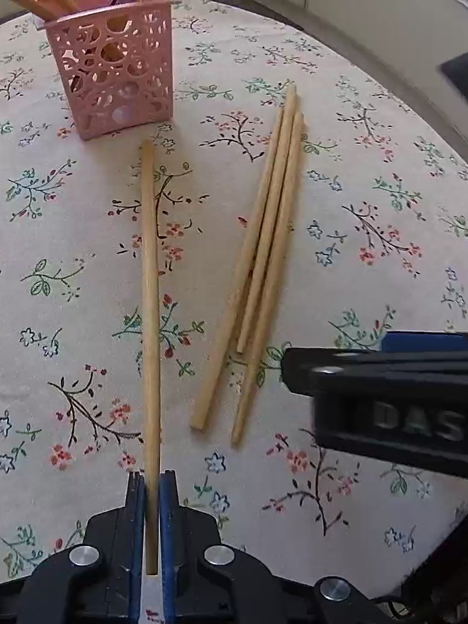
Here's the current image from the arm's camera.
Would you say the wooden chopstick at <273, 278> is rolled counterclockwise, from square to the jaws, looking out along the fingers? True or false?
false

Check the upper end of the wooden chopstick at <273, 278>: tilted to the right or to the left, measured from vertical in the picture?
right

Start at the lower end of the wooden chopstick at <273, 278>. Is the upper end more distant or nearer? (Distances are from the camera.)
more distant

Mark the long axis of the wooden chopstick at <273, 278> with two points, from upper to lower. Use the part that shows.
<299, 111> and <232, 444>

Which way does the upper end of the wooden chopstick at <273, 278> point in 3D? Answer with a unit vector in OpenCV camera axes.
x=0.24, y=-0.89, z=0.38

